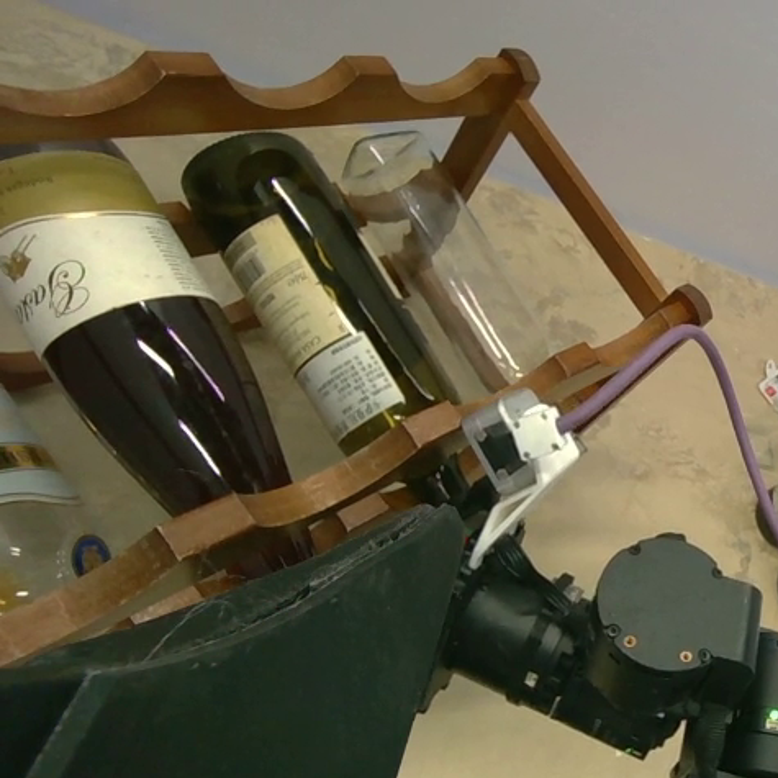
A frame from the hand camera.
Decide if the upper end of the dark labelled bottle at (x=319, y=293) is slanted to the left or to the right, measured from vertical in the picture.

to the left

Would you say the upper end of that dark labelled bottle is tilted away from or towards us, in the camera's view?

away from us

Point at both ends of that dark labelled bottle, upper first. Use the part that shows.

(x=230, y=137) and (x=397, y=429)

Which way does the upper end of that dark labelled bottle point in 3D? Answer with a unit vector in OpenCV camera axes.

[-0.45, -0.86, 0.23]

